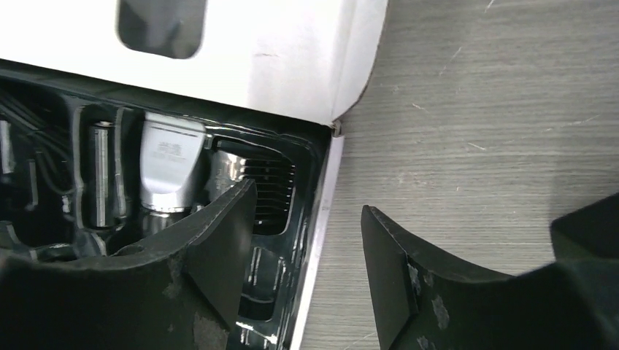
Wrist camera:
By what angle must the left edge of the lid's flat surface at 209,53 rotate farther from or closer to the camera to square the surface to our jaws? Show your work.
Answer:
Normal (right, down, forward): (-0.11, 0.20, -0.97)
Line between the fingertips: (1.00, 0.01, 0.00)
Result: Turn it 6° closer to the camera
